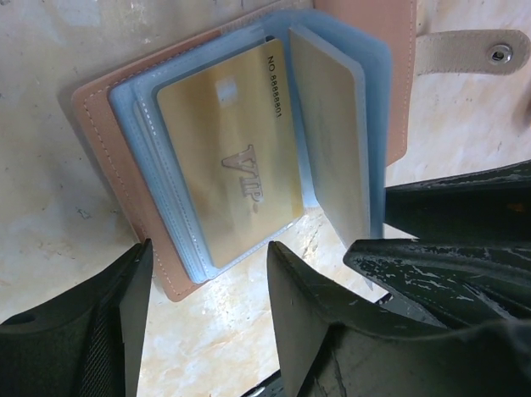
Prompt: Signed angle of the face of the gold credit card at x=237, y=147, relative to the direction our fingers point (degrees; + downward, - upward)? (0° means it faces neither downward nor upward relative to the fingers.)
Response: -23

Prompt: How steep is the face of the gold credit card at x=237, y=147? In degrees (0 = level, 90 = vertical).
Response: 4°

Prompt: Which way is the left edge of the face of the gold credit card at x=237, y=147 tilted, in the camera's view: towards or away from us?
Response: towards us

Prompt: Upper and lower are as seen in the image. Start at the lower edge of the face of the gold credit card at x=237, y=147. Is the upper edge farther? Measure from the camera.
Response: no

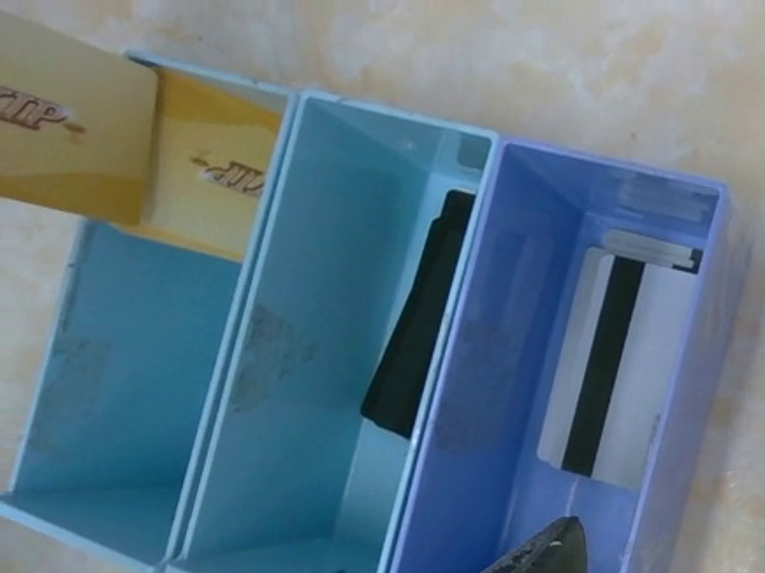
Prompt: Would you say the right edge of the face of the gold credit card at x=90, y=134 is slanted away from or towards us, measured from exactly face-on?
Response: away from us

